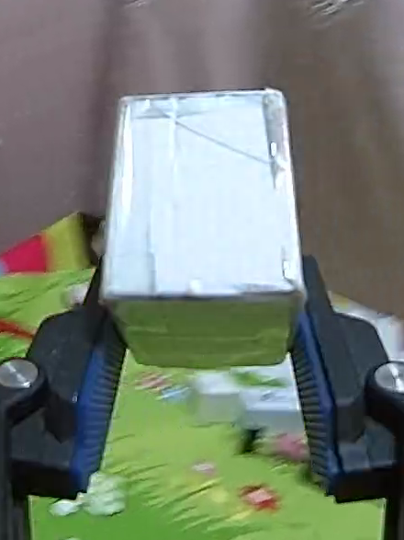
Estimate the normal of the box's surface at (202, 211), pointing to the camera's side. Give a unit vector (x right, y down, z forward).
(-0.12, -0.37, -0.92)
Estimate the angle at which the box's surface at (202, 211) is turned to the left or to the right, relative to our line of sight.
left by 8°
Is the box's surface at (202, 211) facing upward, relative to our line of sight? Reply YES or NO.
YES
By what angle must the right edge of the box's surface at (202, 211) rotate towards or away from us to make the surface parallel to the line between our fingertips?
turn it away from us by 6°
